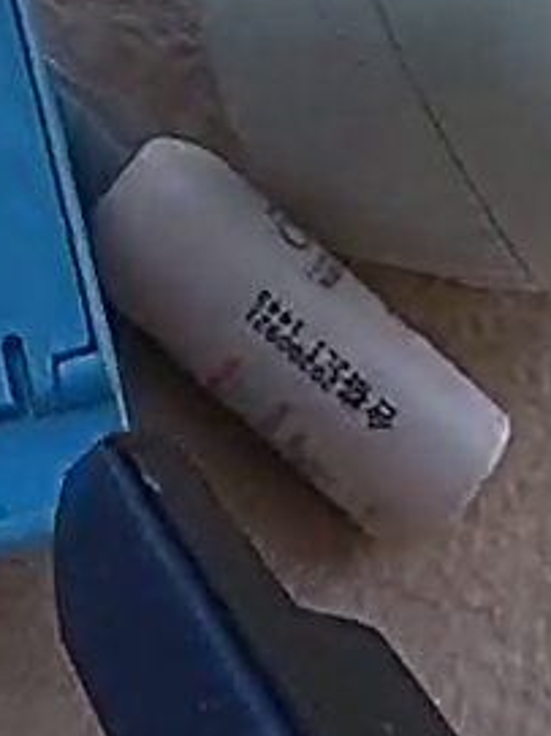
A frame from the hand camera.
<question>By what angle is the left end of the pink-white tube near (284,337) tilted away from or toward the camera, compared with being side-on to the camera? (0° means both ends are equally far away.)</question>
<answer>4° toward.</answer>
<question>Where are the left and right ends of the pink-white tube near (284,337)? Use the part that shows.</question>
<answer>(96,171) and (468,506)</answer>
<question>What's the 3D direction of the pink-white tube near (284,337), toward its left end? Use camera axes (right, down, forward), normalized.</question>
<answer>[-0.75, -0.66, -0.07]</answer>
